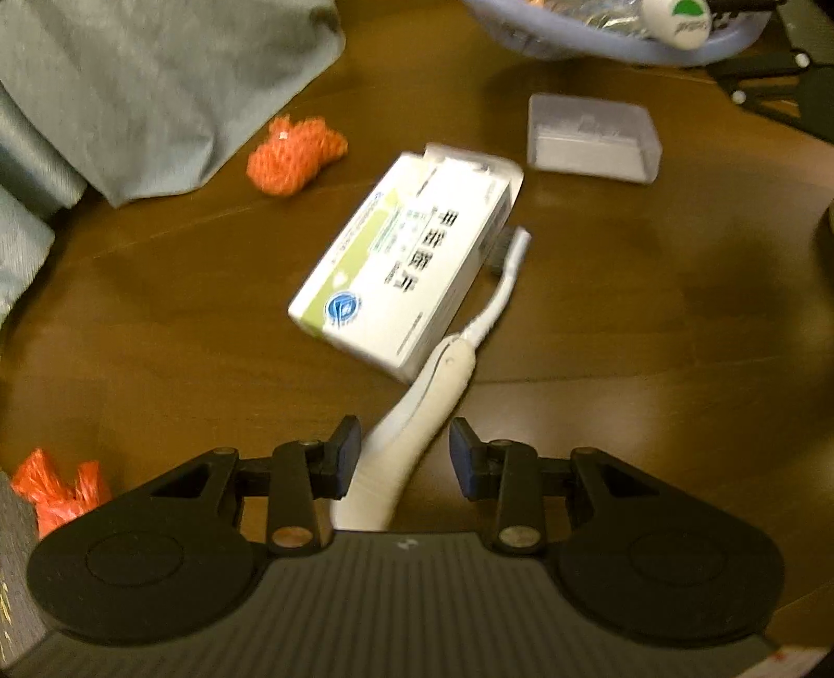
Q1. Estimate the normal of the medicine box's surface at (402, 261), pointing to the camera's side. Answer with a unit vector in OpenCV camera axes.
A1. (-0.21, -0.34, -0.92)

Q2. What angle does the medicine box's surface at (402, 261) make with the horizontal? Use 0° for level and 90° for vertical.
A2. 3 degrees

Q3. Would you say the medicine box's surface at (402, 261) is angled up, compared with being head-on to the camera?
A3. Yes

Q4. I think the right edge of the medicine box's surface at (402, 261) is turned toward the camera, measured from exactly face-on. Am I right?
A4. Yes

